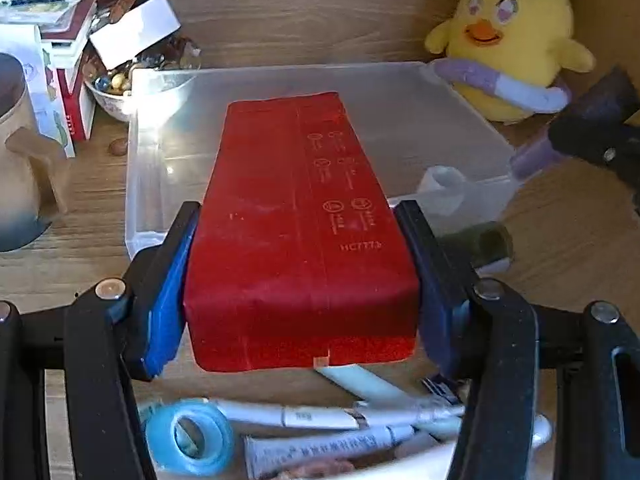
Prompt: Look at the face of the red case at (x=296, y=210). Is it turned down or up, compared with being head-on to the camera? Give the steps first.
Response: Normal (right, down, forward): (0.01, -0.74, -0.67)
Result: Up.

